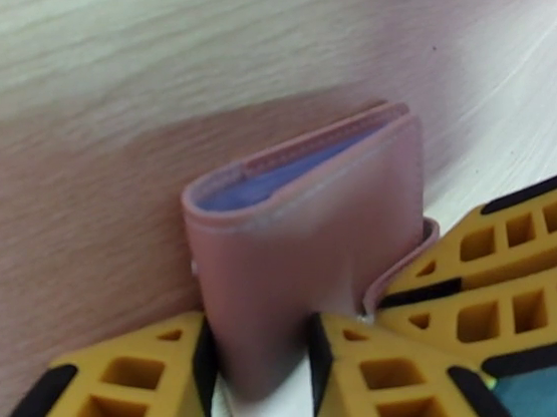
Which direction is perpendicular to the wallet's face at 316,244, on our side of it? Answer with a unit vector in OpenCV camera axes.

x=0.66, y=0.24, z=-0.71

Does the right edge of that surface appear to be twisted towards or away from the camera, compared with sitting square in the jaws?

Away from the camera.

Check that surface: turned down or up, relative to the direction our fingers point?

Up.

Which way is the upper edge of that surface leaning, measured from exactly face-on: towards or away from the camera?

Towards the camera.

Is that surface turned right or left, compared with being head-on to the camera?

Right.

